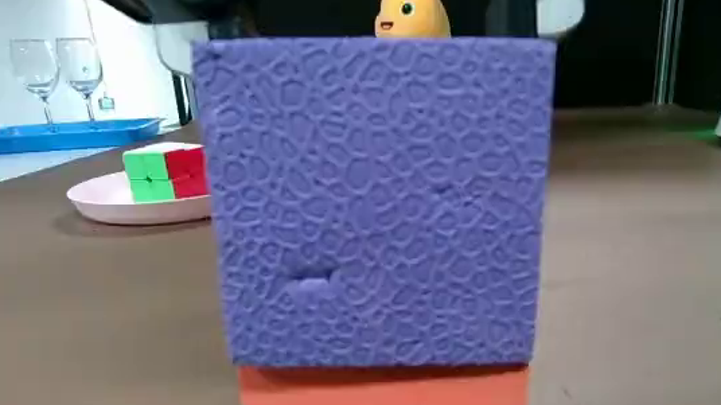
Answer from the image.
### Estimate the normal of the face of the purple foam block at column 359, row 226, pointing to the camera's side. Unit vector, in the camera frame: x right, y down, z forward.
(-0.10, 0.22, -0.97)

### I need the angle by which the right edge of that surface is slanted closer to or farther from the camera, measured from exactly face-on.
Closer to the camera by 6°

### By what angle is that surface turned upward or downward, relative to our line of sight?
Downward by 15°

